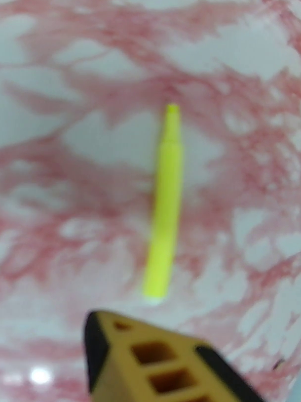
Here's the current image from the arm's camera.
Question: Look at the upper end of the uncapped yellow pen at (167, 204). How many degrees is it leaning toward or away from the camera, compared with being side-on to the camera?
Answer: 5° away.

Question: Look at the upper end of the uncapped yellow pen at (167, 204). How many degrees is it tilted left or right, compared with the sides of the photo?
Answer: 6° right.

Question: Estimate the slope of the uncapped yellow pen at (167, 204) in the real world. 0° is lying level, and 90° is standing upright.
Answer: 3°.

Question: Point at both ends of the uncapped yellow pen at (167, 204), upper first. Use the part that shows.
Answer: (172, 103) and (152, 303)

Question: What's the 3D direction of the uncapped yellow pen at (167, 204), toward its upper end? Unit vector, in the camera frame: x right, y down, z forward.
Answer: [0.09, -0.99, 0.09]

